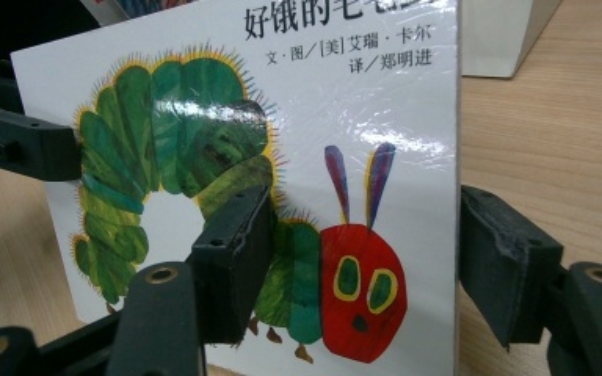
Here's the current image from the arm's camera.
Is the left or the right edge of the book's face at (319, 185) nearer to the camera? Right.
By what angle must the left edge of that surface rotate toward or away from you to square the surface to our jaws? Turn it toward me by 28°.
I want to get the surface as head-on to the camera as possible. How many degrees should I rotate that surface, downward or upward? Turn it up by 10°.
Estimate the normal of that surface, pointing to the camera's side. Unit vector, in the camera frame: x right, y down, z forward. [-0.55, 0.16, -0.82]
